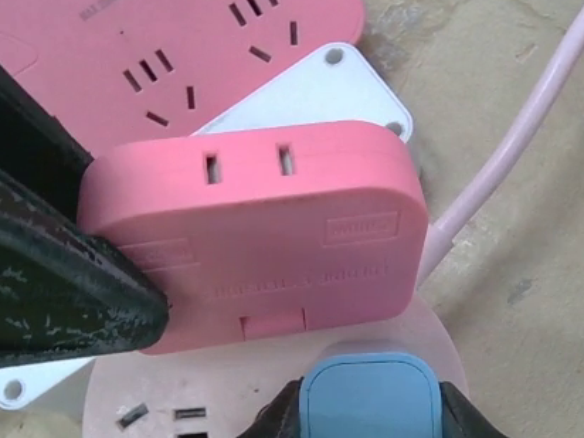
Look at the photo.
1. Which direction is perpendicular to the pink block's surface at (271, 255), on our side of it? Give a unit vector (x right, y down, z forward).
[0.14, 0.78, -0.61]
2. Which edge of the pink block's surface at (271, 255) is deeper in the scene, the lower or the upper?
the lower edge
